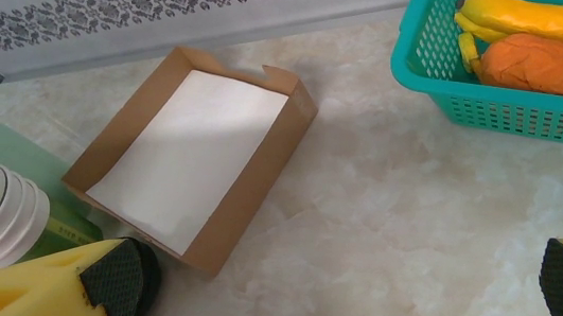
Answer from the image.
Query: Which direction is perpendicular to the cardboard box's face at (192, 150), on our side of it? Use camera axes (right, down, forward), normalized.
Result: (-0.38, -0.46, -0.80)
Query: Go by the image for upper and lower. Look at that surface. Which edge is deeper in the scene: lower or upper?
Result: Upper.
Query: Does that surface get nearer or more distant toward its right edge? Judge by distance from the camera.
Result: Nearer.
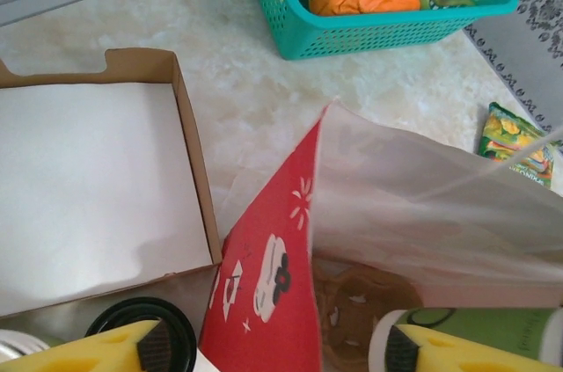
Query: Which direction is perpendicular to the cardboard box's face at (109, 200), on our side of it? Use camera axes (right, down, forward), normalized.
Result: (0.36, -0.30, -0.89)
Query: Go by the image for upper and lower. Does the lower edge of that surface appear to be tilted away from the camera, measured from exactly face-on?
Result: No.
